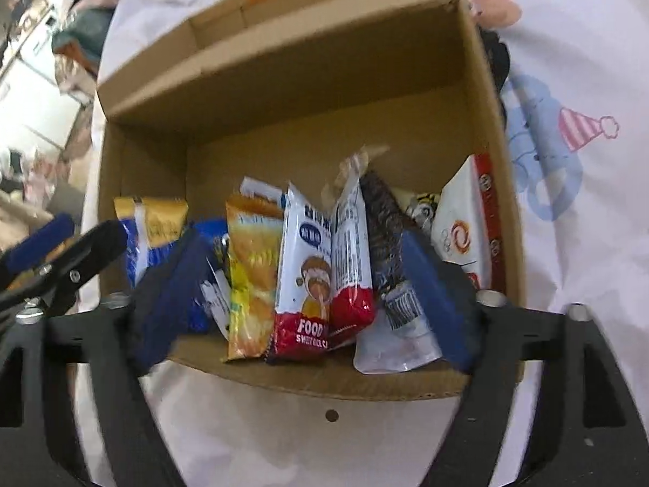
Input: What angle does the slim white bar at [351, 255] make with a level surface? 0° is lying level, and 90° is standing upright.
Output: 18°
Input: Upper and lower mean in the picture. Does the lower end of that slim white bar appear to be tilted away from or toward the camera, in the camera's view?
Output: toward
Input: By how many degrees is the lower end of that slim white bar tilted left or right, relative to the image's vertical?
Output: 1° right
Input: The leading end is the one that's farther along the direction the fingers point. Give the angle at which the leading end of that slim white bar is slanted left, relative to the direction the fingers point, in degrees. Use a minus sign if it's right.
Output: -4
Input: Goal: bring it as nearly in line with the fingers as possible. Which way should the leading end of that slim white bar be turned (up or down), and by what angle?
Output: turn it 28° down
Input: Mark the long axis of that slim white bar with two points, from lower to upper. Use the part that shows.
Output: [351, 346] and [348, 163]
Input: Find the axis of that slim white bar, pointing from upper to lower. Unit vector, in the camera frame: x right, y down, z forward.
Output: (-0.03, 0.86, -0.51)
